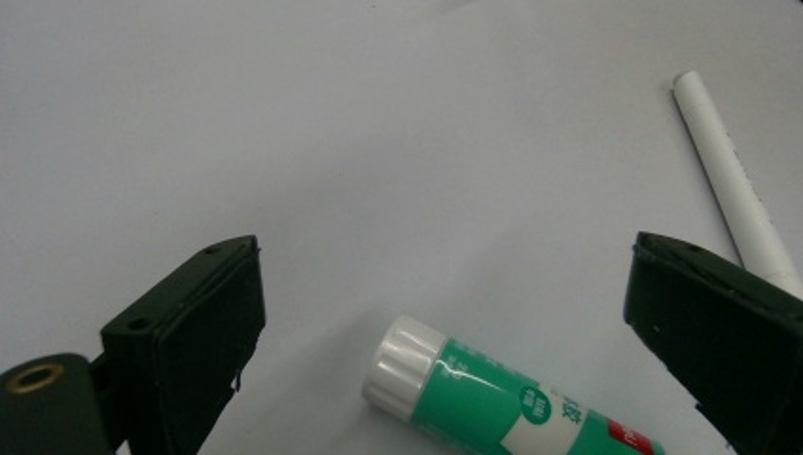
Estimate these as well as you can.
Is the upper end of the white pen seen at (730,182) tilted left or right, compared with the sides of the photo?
left
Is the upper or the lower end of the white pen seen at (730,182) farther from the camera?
the upper end
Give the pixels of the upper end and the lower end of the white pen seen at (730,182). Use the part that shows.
(682,73) and (782,299)
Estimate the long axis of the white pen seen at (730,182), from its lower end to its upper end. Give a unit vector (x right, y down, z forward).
x=0.12, y=-0.82, z=0.56
